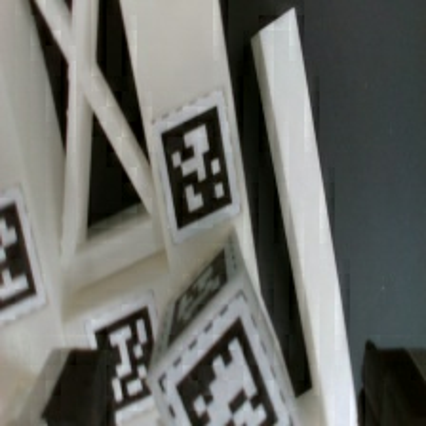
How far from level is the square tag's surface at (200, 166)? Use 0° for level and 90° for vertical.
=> 0°
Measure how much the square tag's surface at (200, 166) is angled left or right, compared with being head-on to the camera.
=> 1° right
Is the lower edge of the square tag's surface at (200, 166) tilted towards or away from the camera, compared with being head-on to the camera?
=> away
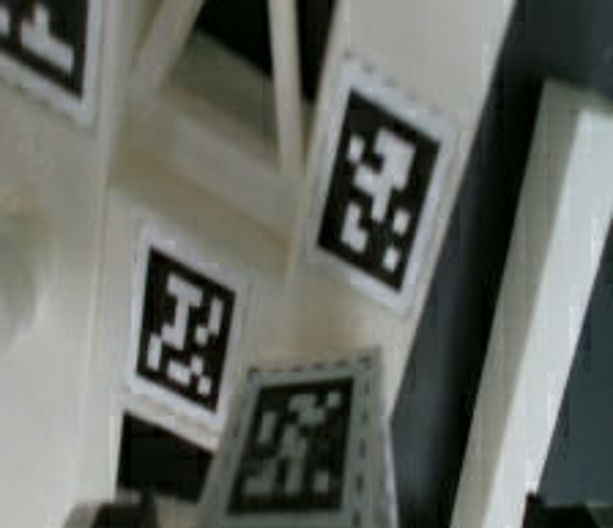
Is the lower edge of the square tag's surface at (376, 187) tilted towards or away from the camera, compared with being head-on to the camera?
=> away
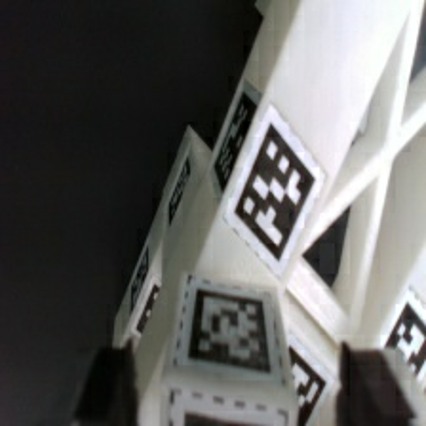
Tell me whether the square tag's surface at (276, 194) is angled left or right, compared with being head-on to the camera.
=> right
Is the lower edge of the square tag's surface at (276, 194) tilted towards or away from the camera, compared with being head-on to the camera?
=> away
